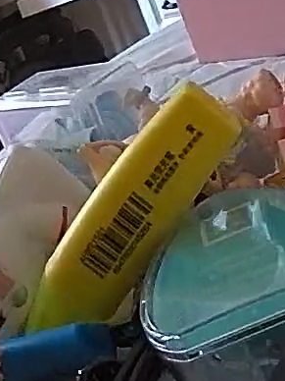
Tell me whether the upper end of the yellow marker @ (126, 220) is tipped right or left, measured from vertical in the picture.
Right.
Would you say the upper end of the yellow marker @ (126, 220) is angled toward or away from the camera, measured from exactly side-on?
Toward.
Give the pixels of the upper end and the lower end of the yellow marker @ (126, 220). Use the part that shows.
(221, 101) and (42, 345)
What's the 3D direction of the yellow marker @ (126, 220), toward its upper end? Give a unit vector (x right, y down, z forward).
x=0.58, y=-0.71, z=-0.40
